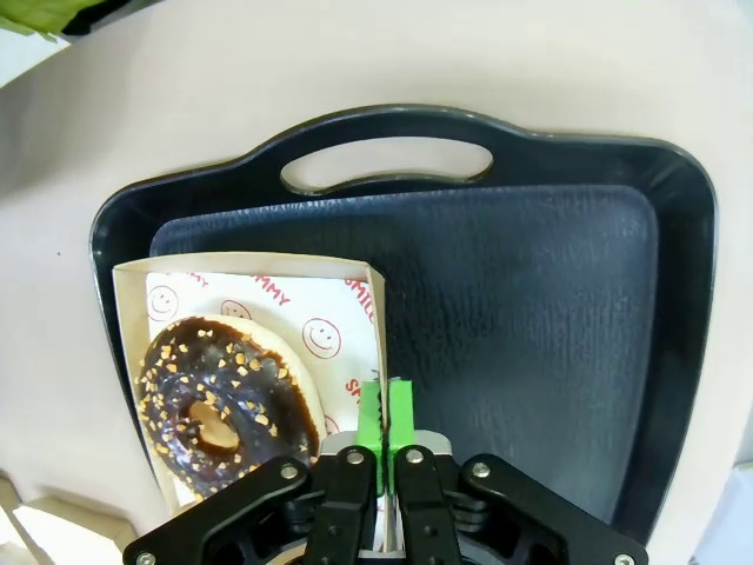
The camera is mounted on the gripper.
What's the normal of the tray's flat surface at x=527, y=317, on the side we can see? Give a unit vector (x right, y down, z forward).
(-0.09, 0.23, -0.97)
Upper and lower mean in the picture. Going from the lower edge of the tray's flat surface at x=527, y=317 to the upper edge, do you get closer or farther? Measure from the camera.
Closer.
